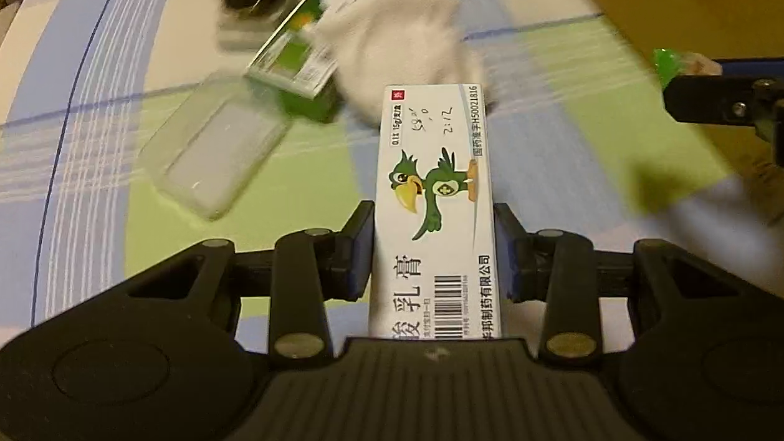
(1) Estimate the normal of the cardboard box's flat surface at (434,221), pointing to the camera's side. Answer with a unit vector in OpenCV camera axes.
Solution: [-0.15, -0.39, -0.91]
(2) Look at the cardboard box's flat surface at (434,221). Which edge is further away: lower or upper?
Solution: upper
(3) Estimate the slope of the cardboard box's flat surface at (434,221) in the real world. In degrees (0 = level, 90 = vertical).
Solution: 7°
